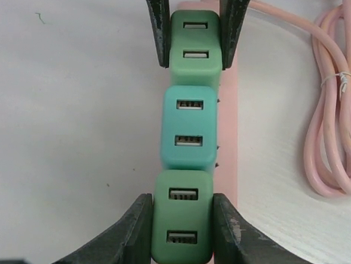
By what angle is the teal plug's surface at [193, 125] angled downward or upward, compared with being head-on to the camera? 24° up
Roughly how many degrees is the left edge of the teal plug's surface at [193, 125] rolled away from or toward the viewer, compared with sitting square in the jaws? 1° away
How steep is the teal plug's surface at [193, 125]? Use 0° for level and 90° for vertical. 5°
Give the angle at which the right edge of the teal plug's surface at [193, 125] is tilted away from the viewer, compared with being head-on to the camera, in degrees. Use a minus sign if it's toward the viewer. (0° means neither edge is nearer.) 0
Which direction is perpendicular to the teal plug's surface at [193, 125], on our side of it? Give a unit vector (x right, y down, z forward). x=-0.06, y=-0.39, z=-0.92
